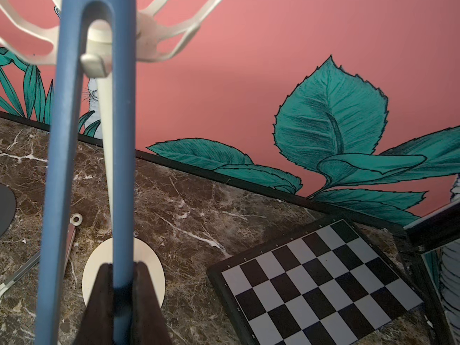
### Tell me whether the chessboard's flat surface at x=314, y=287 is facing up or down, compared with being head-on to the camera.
up

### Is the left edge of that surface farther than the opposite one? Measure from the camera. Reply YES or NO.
NO

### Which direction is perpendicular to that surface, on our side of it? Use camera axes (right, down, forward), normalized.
(0.29, -0.59, -0.75)

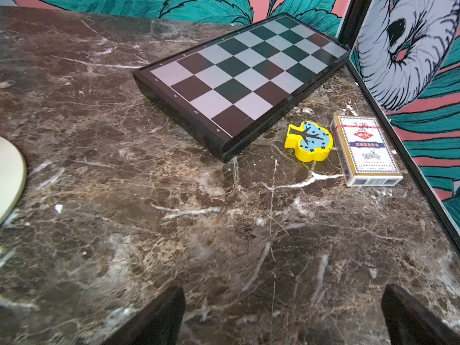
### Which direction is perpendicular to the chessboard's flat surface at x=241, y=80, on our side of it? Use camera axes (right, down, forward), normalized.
(-0.05, -0.55, -0.83)

